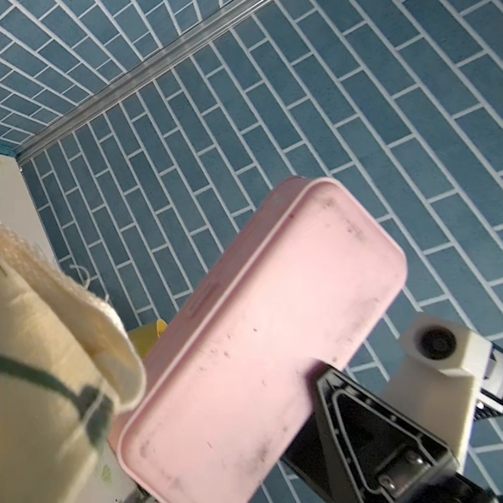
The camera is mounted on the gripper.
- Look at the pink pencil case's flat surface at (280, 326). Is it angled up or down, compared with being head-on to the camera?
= down
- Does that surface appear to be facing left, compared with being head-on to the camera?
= no
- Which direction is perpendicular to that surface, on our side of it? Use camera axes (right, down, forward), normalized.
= [0.66, 0.19, -0.73]
